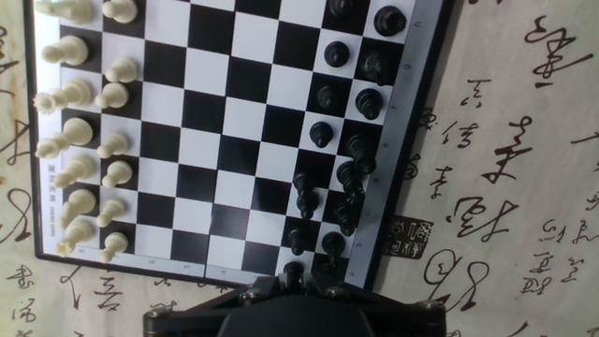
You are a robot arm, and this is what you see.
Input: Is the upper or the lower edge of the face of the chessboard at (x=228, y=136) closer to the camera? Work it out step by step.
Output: Normal (right, down, forward): (-0.03, 0.36, -0.93)
Result: upper
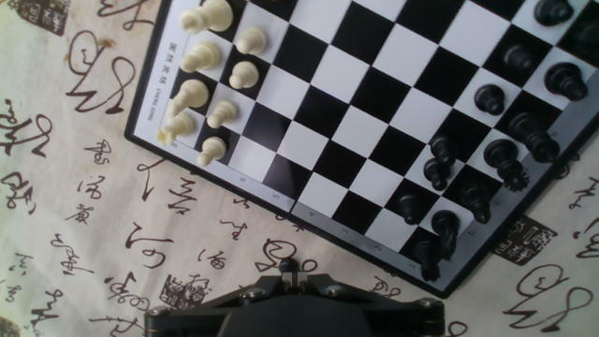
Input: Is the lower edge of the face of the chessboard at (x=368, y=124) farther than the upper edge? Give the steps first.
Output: Normal (right, down, forward): (-0.20, 0.43, -0.88)
Result: yes
